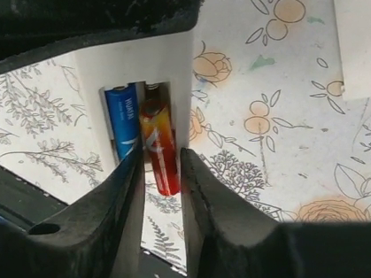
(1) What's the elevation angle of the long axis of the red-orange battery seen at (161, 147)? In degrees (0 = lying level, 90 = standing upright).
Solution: 1 deg
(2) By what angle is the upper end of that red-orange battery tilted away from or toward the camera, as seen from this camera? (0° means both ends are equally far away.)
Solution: toward by 38 deg
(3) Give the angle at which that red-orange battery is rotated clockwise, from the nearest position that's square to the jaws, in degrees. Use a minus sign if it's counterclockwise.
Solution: -10
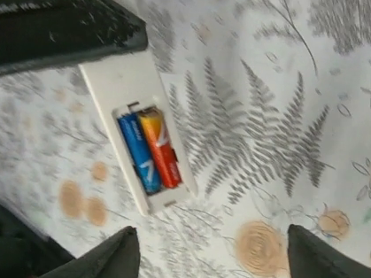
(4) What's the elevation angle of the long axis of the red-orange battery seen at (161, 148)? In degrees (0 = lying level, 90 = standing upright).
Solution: 21 deg
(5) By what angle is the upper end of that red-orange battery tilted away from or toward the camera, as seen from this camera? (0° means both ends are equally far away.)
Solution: toward by 14 deg
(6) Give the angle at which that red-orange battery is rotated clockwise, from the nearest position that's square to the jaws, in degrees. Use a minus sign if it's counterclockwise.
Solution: -16
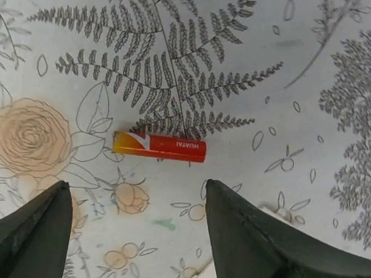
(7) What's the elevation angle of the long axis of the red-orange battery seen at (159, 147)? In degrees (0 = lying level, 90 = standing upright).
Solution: 1 deg
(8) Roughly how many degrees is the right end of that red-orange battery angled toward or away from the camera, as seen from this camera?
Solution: away by 5 deg
